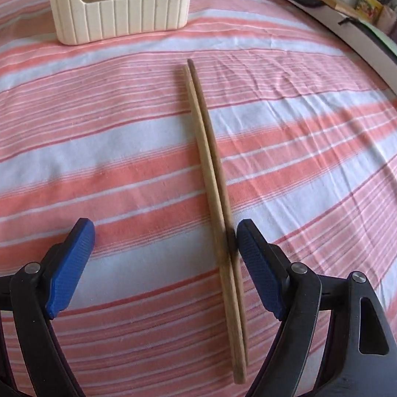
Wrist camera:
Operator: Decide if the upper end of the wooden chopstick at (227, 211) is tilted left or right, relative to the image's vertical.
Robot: left
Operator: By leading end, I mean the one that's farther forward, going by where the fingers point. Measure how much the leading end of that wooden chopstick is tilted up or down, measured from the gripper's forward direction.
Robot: 44° up
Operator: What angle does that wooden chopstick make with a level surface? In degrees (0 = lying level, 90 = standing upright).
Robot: 0°
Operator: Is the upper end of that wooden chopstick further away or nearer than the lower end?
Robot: further away
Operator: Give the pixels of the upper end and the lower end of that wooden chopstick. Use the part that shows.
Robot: (189, 59) and (246, 364)
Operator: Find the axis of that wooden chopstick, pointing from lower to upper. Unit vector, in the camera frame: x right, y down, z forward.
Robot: (-0.15, -0.93, 0.34)
